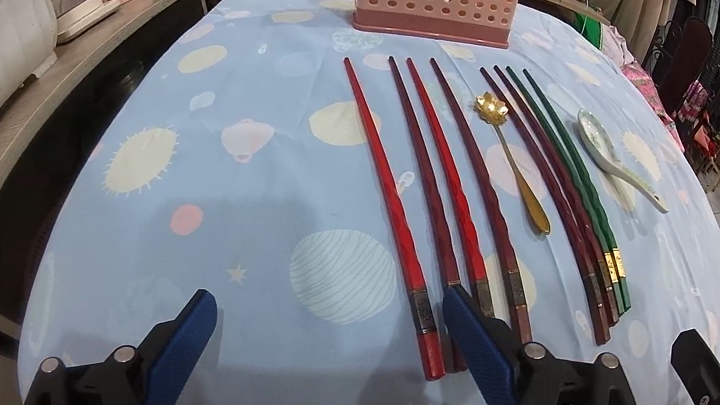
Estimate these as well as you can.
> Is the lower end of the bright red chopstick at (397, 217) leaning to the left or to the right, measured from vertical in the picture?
to the right
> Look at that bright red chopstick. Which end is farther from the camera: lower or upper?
the upper end
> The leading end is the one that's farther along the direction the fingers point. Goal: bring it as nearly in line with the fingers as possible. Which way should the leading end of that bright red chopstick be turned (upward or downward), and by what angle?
turn it 39° downward
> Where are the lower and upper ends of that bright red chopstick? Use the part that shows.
(436, 379) and (345, 57)
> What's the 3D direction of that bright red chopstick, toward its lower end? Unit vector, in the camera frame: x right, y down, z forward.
[0.18, 0.81, -0.56]
